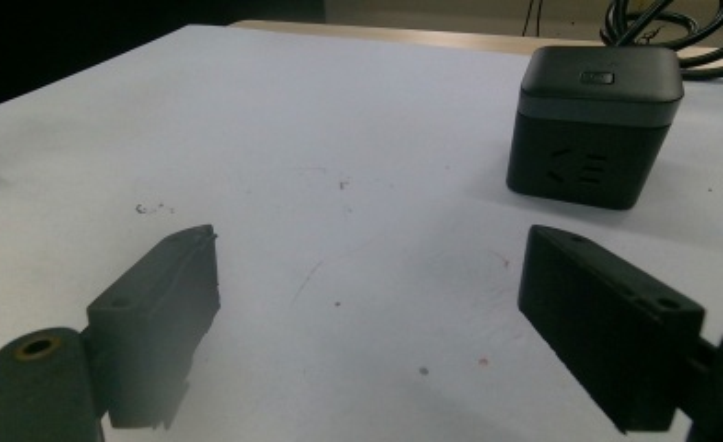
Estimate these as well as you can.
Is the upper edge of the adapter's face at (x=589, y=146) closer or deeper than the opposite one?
closer

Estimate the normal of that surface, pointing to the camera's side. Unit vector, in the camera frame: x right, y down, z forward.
[-0.42, 0.63, -0.66]

